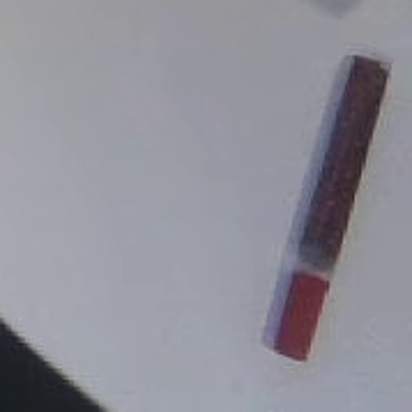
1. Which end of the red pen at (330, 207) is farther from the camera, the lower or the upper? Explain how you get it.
Ends: upper (372, 58); lower (289, 356)
Axis, lower to upper (right, down, forward): [0.29, -0.93, 0.24]
Result: the upper end
